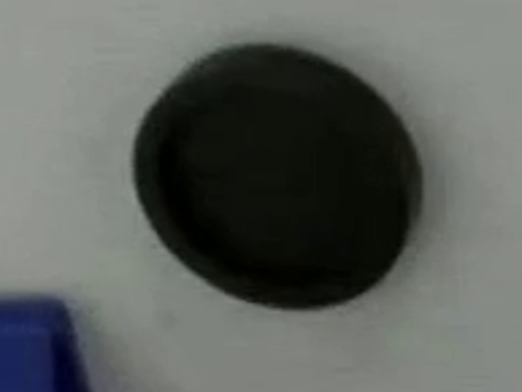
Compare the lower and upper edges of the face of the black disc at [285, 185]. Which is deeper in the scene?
lower
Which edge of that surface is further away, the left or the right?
left
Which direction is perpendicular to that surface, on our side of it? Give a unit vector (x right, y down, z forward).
(-0.33, 0.45, -0.83)
